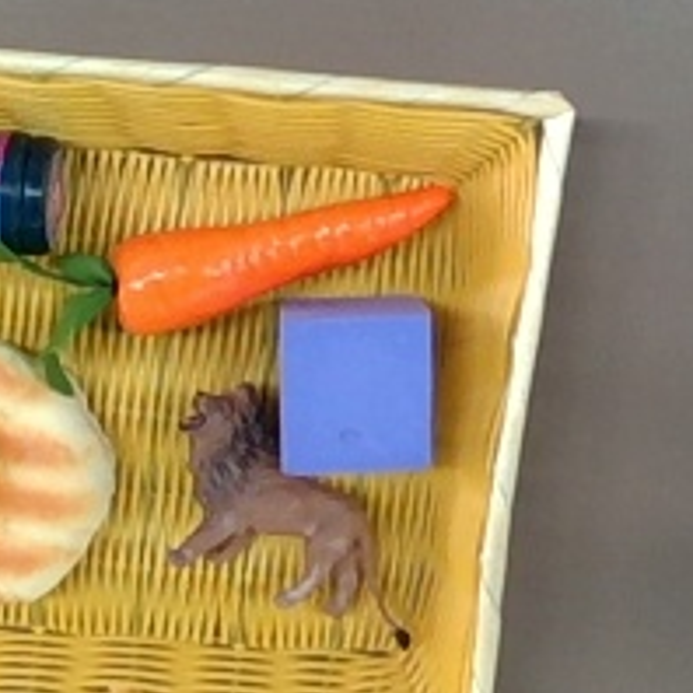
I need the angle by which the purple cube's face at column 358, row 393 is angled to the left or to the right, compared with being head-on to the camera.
0°
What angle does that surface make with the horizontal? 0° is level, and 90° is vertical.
4°
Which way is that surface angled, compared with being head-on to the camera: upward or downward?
downward
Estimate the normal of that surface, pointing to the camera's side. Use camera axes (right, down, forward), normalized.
x=0.00, y=0.15, z=-0.99
